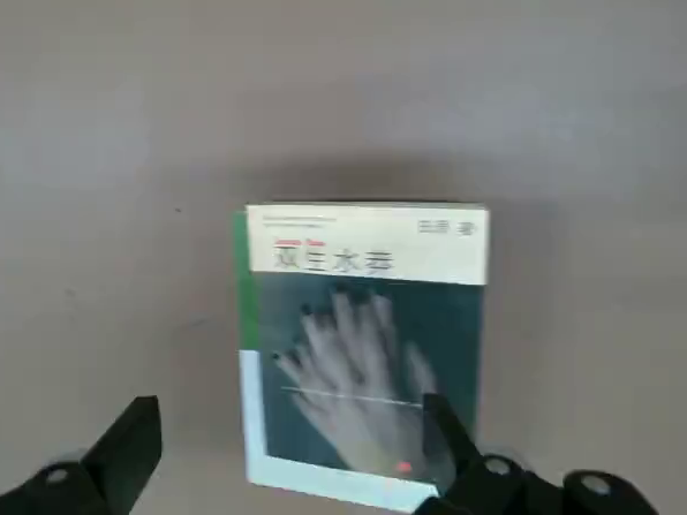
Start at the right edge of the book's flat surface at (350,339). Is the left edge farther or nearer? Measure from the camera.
Farther.

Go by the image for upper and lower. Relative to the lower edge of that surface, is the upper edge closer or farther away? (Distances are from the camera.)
Closer.

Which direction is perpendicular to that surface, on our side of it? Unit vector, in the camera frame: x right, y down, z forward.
x=-0.24, y=0.26, z=-0.93

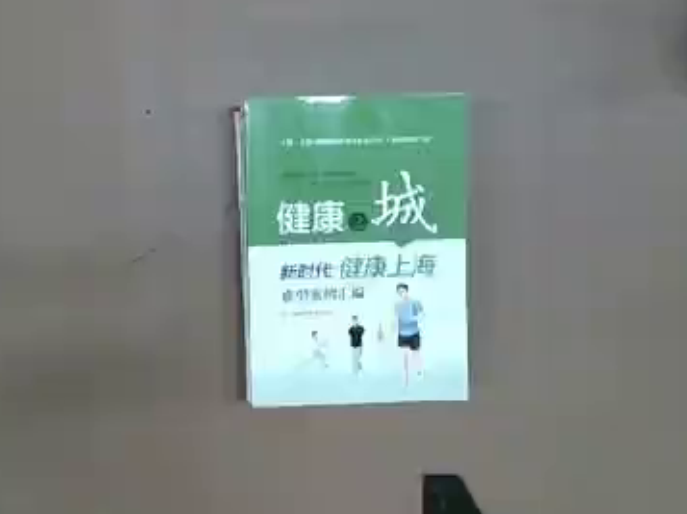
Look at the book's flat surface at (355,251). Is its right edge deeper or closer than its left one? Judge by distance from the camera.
Deeper.

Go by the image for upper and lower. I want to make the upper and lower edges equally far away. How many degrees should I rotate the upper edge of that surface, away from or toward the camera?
Turn it 6° away from the camera.

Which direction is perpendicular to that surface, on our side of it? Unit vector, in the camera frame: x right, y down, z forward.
x=0.19, y=0.12, z=-0.98

